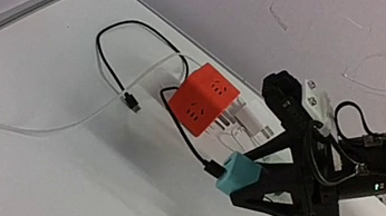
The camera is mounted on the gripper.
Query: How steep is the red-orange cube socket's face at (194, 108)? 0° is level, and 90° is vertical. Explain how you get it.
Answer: Normal (right, down, forward): (-0.45, 0.41, -0.79)
Up: (0.50, -0.60, -0.63)
Result: 88 degrees
